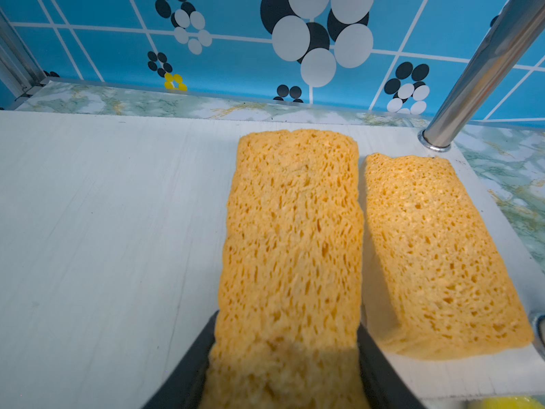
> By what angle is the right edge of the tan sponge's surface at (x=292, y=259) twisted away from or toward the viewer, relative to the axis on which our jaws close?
0°
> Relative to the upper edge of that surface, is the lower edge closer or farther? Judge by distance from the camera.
closer
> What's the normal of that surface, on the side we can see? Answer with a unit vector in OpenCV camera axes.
(-0.03, -0.41, -0.91)
